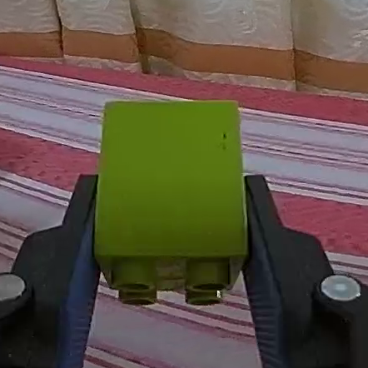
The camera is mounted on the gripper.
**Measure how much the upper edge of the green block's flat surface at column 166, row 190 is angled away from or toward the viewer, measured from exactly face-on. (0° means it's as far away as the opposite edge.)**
Away by 22°

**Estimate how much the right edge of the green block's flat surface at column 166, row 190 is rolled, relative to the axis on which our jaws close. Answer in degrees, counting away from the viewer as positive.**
-1

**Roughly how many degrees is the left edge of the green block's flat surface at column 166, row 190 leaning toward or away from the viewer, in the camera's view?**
0°

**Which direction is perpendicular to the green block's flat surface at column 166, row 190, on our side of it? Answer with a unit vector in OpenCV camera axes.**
(0.02, -0.38, -0.92)

